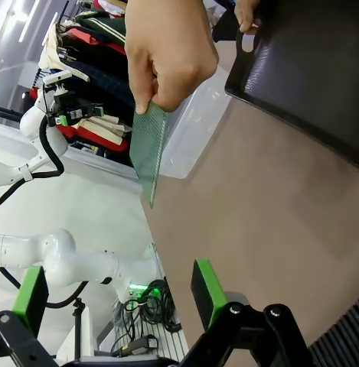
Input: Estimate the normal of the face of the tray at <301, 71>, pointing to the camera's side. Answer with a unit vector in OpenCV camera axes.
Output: (-0.86, -0.26, -0.44)
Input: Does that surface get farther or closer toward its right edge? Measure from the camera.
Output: Closer
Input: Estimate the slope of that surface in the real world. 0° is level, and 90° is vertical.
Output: 4°
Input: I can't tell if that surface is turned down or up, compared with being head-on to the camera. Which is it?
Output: Up
